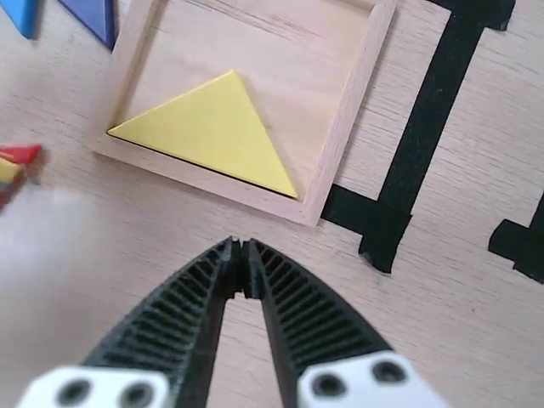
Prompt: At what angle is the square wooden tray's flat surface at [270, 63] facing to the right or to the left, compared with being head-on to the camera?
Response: 2 degrees to the right

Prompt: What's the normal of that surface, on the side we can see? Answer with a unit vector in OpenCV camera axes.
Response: (0.04, 0.03, -1.00)

